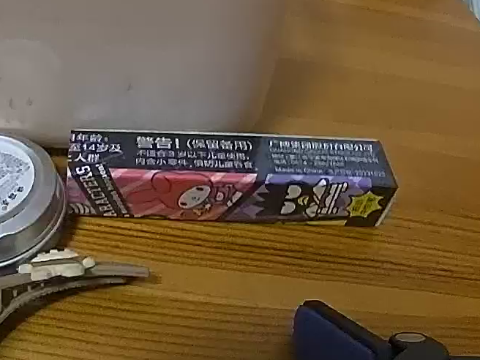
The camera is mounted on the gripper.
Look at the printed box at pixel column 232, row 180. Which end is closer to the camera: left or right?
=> Left.
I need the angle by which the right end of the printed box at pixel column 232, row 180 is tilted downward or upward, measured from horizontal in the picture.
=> Down by 2°.
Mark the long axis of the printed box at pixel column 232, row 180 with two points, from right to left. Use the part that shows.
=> column 397, row 186 and column 66, row 174
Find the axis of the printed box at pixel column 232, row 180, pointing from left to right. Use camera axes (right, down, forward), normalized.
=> [0.97, 0.04, 0.23]
